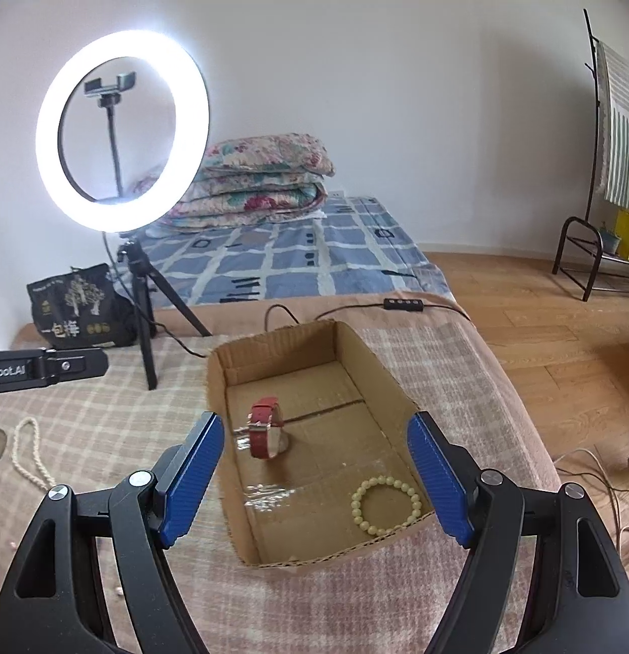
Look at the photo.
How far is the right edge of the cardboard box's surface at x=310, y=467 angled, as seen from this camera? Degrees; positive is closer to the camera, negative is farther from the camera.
5

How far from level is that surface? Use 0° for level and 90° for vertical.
1 degree

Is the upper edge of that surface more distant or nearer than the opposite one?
More distant

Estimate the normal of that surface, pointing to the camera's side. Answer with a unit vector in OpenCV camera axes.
(-0.06, -0.83, -0.55)

